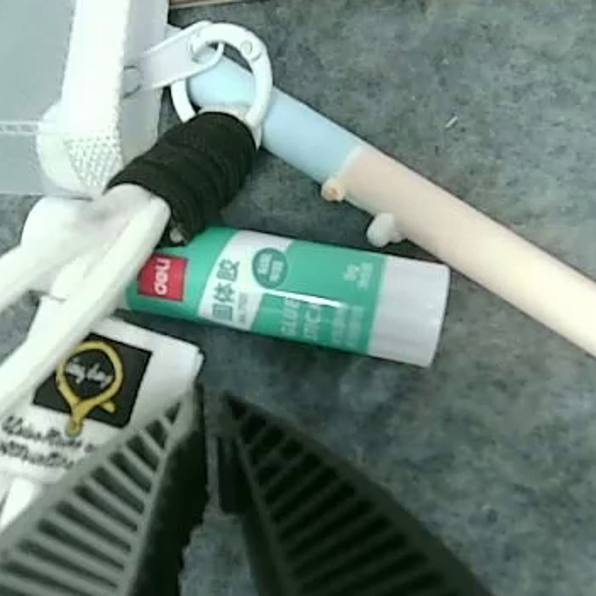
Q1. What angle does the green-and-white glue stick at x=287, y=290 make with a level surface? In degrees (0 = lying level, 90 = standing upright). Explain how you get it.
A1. Ends: left x=129, y=265; right x=443, y=315
Axis, right to left (right, down, forward): x=-0.98, y=-0.16, z=0.13
Up: x=-0.03, y=-0.28, z=-0.96
Result: 2 degrees

